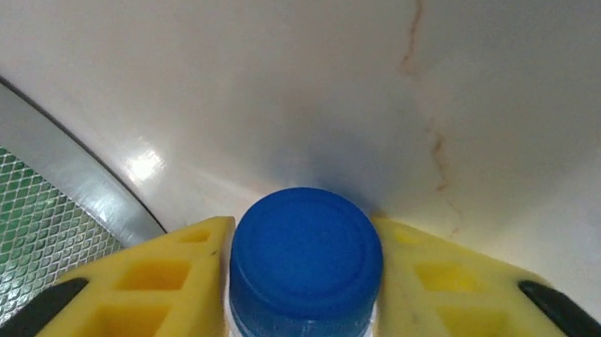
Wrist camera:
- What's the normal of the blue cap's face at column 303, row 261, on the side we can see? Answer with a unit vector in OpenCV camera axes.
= x=0.02, y=-0.54, z=-0.84
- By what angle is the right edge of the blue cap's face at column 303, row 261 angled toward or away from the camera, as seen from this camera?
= 1 degree away.
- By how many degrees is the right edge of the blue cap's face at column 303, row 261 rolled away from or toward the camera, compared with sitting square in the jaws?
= 1 degree away.
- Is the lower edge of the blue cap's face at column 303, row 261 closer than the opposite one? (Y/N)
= Y
